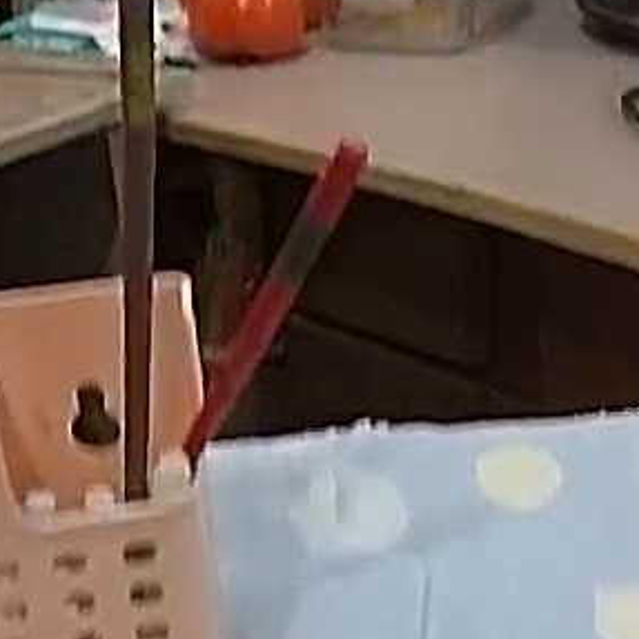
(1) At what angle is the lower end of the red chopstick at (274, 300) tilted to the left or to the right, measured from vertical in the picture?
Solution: Left by 28 deg
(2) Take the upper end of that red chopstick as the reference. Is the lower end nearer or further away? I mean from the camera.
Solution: Further away
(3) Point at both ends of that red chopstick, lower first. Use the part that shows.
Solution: (188, 459) and (358, 141)
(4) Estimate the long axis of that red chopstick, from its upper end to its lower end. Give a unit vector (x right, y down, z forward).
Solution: x=-0.40, y=0.68, z=0.61
